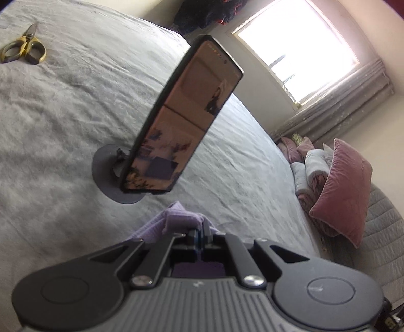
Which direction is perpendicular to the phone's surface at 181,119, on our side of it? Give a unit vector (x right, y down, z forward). [0.64, 0.56, -0.52]
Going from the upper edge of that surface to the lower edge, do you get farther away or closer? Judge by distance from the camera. farther away
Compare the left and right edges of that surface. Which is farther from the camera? right
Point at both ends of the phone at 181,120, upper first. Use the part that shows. 228,46 and 138,198
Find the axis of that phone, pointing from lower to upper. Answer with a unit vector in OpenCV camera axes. [0.52, -0.82, -0.25]
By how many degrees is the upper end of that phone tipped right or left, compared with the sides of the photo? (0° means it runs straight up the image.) 31° right
